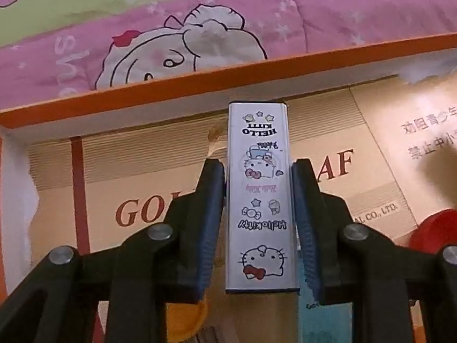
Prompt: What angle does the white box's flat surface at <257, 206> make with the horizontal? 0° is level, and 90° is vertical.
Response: 3°

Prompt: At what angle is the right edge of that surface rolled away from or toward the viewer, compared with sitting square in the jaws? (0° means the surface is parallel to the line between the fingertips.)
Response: Away from the viewer by 7°

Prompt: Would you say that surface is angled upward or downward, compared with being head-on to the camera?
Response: Upward

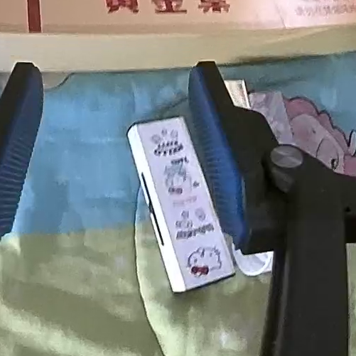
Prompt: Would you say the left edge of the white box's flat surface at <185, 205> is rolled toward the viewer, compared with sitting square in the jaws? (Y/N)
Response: Y

